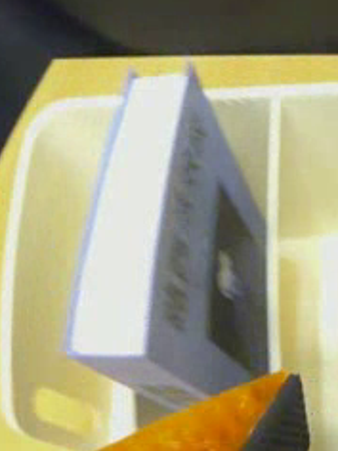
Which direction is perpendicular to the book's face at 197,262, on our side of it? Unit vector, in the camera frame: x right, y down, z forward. [0.92, -0.11, -0.38]
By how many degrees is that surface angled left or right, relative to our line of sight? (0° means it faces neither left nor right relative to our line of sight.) right by 69 degrees
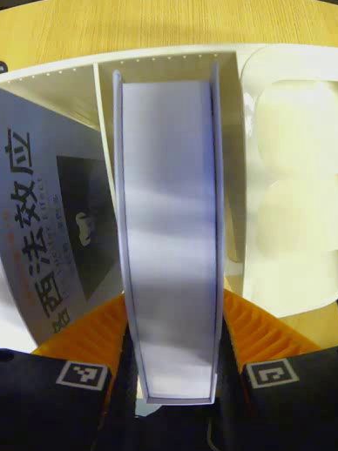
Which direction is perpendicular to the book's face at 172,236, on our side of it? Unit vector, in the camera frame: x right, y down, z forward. [-0.01, 0.23, -0.97]
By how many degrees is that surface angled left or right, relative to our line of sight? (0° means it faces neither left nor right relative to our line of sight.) 0 degrees
